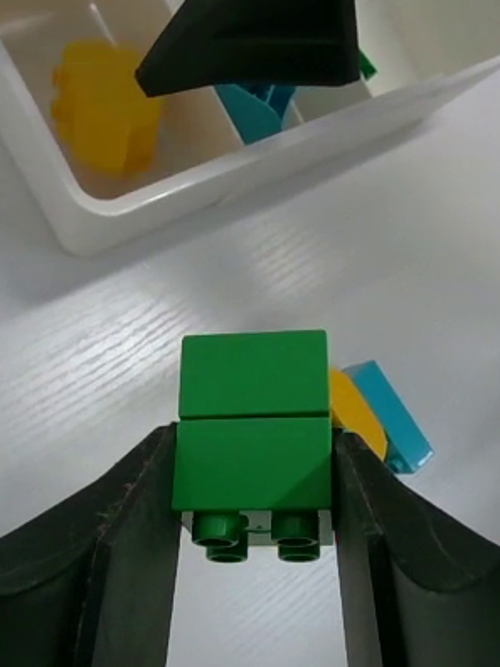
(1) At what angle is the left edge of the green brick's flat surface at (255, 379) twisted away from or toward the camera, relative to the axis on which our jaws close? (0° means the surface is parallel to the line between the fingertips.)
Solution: 6° away from the camera.
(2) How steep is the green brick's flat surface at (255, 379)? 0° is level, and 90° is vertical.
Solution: 35°.
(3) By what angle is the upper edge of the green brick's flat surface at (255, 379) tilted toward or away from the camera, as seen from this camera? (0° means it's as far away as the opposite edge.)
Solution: 24° away from the camera.
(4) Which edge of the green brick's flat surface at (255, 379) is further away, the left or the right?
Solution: The left edge.
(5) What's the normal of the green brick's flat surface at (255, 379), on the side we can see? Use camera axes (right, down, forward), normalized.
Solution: x=-0.15, y=-0.47, z=-0.87
